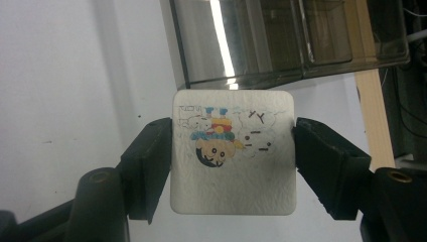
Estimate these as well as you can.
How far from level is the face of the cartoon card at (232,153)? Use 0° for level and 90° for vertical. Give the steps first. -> Normal (right, down, forward): [-0.01, -0.09, -1.00]
Up: [0.38, -0.04, -0.92]
Result: 23°.
